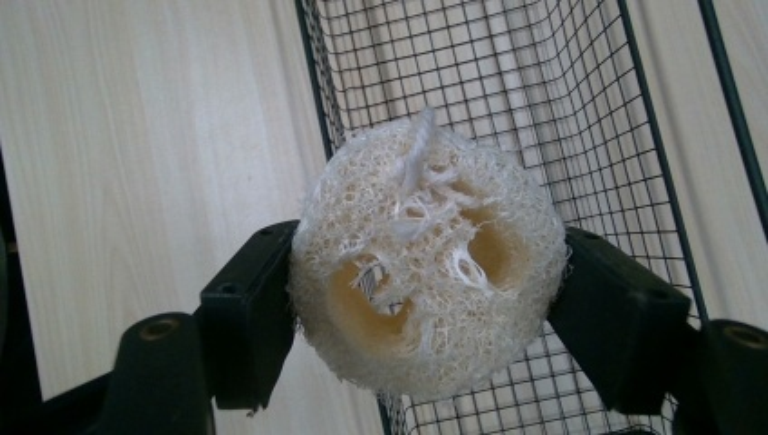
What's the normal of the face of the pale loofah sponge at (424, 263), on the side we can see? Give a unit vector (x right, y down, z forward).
x=0.00, y=0.15, z=-0.99
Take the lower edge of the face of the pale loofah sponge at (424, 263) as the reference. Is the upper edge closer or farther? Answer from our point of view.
Closer.
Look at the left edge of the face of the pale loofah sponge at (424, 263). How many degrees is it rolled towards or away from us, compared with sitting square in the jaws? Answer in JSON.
{"direction": "away", "degrees": 1}
